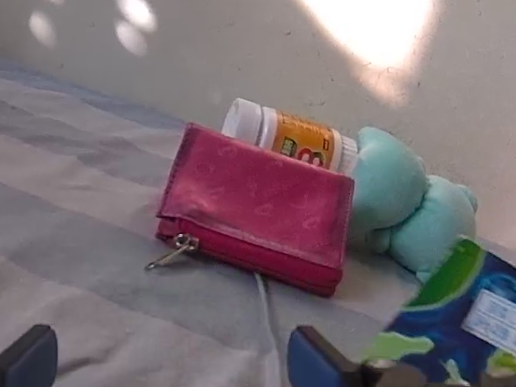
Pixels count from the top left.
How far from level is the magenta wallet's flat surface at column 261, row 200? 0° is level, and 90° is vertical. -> 37 degrees
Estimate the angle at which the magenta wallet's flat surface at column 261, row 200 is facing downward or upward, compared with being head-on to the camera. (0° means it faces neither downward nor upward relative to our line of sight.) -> up by 28 degrees
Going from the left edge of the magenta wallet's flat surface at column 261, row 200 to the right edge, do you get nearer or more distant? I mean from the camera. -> more distant
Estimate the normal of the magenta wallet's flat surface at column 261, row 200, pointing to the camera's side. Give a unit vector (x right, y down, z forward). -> (0.25, -0.47, -0.84)
